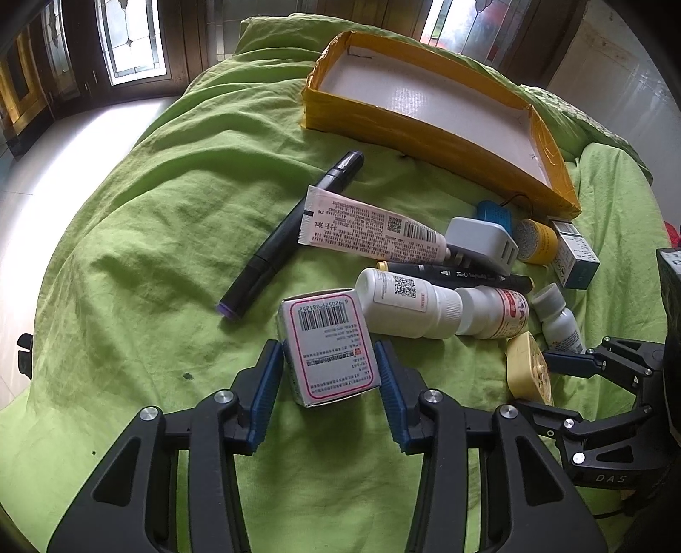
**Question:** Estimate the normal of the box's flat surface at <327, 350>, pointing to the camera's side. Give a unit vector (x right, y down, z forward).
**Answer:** [0.21, -0.36, -0.91]

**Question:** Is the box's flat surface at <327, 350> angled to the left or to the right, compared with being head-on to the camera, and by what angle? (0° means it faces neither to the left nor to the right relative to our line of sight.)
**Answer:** 10 deg to the right.

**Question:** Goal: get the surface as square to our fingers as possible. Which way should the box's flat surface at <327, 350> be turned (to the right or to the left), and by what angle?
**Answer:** Turn it 11 deg to the left.

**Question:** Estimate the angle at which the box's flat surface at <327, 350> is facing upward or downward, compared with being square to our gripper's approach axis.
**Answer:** 36 deg upward.

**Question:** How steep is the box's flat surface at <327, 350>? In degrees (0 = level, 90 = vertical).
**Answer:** 1 deg.

